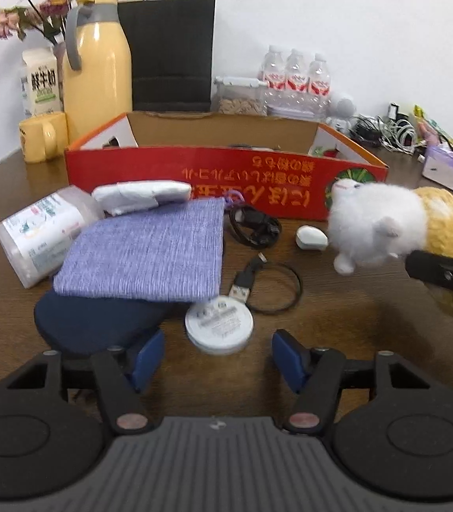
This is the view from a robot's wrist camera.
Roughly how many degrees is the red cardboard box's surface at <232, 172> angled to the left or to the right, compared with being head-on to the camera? Right by 4 deg.
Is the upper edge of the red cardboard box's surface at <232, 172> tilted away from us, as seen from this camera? No.
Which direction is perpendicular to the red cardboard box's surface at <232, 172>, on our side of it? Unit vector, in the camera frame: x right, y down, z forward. [0.04, 0.63, -0.78]
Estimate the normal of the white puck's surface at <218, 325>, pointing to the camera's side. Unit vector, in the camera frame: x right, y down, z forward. [0.07, -0.76, -0.64]
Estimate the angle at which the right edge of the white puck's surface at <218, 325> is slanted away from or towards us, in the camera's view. Away by 4 deg.
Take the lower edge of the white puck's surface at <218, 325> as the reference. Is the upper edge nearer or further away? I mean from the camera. Further away.
